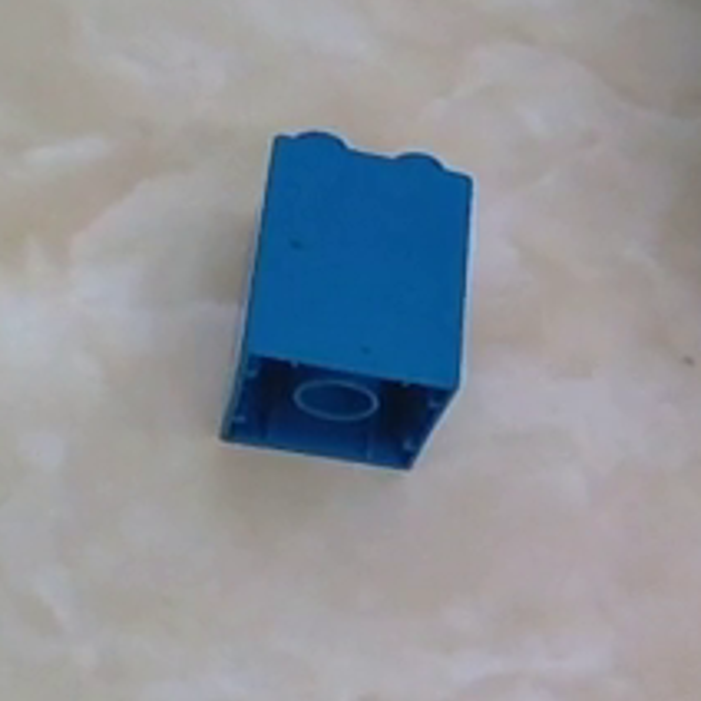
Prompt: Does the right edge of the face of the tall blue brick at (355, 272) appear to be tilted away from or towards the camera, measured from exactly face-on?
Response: away

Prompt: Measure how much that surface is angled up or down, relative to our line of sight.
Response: up by 31°

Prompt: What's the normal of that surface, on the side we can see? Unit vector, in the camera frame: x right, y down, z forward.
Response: [0.18, -0.45, -0.87]

